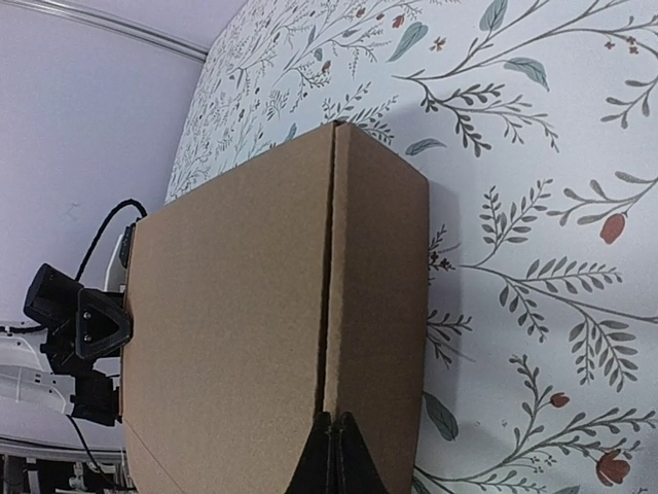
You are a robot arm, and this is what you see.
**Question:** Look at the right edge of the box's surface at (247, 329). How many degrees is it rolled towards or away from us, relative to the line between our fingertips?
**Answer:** Towards us by 42 degrees

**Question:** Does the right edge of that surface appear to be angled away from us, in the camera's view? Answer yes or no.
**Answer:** No

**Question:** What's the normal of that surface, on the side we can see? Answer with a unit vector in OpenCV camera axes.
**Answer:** [-0.68, -0.15, -0.72]

